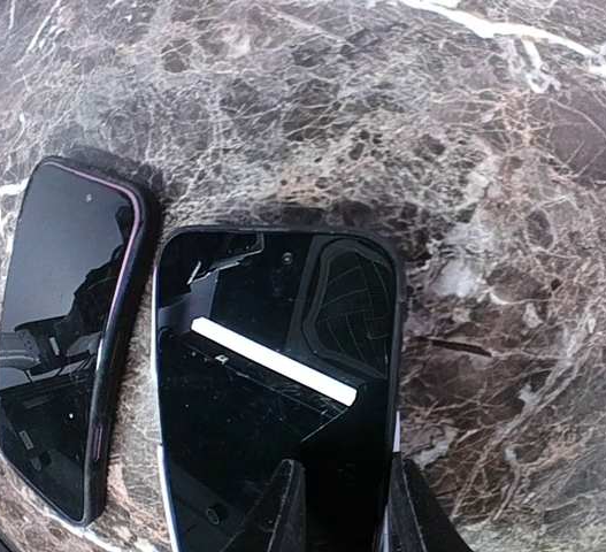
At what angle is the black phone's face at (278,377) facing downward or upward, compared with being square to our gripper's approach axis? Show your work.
Normal (right, down, forward): [-0.32, -0.01, -0.95]
Fingers: [0.10, -0.43, 0.90]
Result: up by 26 degrees
